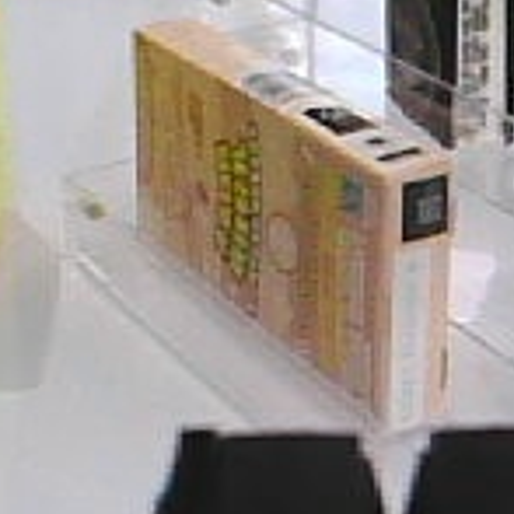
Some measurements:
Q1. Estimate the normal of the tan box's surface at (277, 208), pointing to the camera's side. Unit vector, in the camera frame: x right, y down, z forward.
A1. x=-0.86, y=0.21, z=-0.47

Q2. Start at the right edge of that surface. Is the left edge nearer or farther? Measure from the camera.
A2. Farther

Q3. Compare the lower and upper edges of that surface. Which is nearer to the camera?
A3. The upper edge

